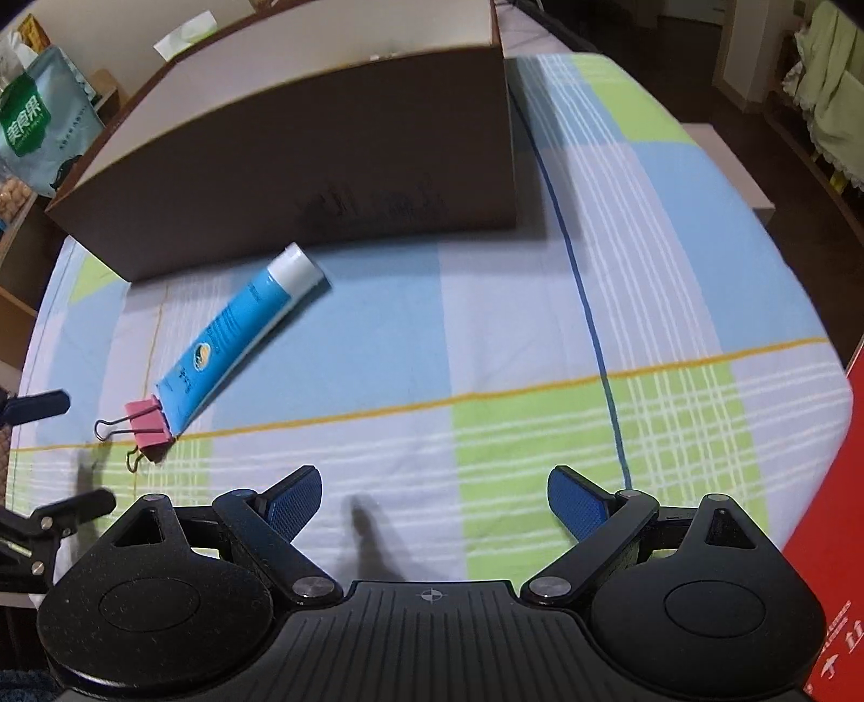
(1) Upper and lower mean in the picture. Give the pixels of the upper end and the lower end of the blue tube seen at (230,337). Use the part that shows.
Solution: (309,258) and (157,421)
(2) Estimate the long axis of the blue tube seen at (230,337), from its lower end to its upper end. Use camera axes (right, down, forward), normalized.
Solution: [0.77, -0.63, -0.08]
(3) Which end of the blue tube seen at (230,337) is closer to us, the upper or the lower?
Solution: the upper end
